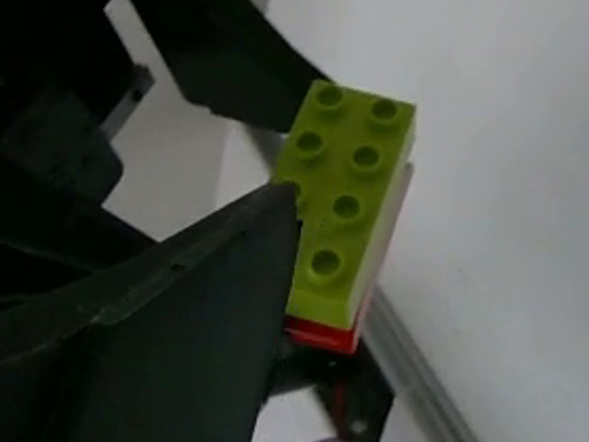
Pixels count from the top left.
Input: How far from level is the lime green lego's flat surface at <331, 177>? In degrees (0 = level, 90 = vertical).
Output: 66 degrees
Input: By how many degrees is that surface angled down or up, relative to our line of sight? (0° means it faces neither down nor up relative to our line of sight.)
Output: up by 30 degrees
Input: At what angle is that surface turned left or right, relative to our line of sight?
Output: left by 6 degrees
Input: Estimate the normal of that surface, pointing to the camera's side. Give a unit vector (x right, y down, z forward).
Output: x=-0.13, y=-0.46, z=-0.88
